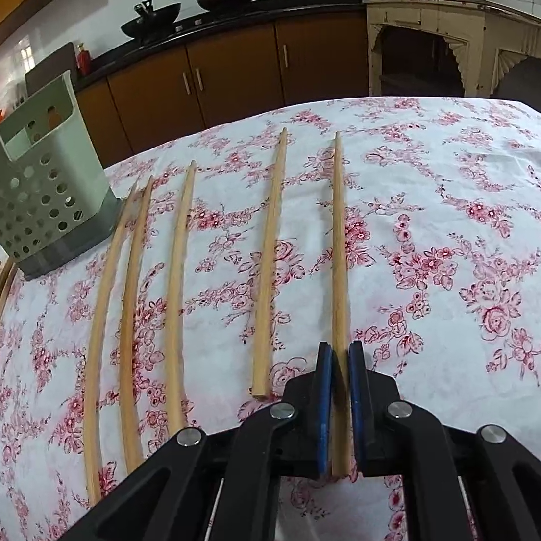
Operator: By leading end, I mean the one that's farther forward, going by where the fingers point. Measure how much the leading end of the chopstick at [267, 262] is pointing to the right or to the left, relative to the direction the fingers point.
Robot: To the left by 6°.
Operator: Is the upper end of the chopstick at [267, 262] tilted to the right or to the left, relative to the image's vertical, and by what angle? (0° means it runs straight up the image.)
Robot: To the right by 5°.
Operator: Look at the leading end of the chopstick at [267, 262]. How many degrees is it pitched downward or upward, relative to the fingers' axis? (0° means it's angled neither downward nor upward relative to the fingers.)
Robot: Upward by 35°.
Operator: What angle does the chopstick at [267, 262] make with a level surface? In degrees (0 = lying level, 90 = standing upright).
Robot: 1°.
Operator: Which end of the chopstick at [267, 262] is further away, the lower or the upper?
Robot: The upper end.
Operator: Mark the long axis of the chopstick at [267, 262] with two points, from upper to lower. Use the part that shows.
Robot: [285, 128] and [260, 397]
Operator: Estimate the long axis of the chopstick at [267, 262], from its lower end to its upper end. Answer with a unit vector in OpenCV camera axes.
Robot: x=0.06, y=-0.75, z=0.65
